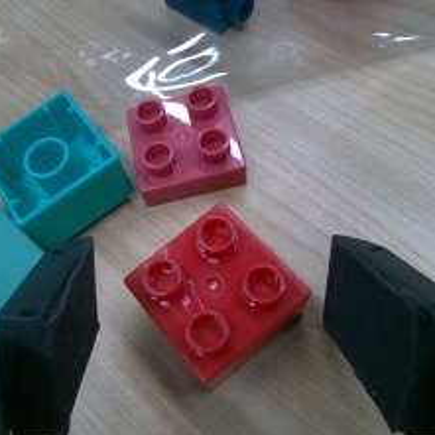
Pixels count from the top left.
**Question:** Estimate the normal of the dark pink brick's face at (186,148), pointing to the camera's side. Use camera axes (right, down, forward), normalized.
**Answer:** (-0.06, -0.40, -0.91)

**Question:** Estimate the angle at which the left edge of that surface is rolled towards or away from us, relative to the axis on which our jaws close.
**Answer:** 9 degrees away from us

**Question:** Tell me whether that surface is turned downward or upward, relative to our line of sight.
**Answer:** upward

